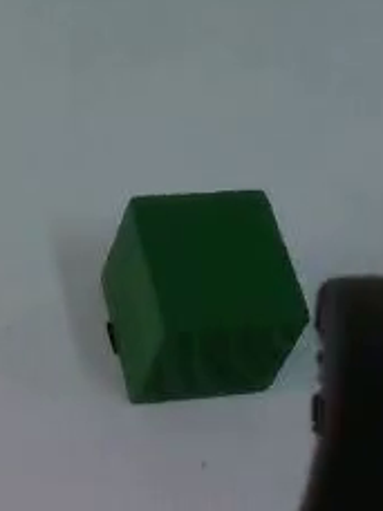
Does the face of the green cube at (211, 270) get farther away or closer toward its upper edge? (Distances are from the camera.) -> farther away
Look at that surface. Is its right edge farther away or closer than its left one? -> farther away
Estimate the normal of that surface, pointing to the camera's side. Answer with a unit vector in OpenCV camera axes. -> [0.22, -0.54, -0.81]
